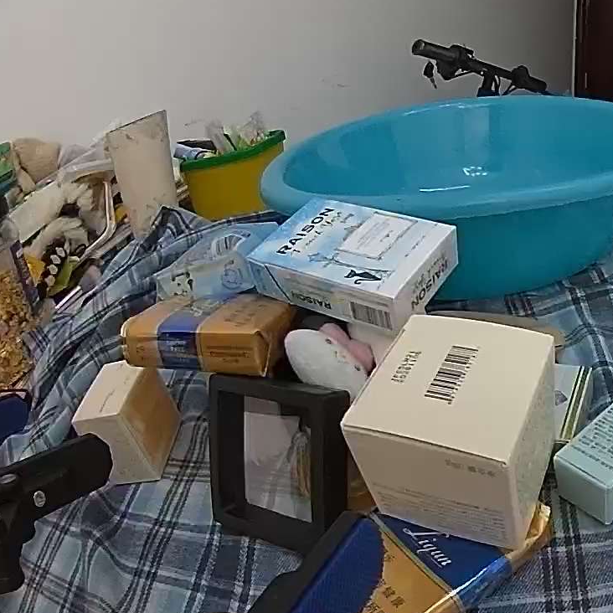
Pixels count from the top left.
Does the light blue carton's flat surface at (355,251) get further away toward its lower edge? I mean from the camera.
no
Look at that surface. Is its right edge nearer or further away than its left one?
nearer
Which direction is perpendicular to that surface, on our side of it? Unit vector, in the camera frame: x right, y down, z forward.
[-0.26, -0.74, -0.62]
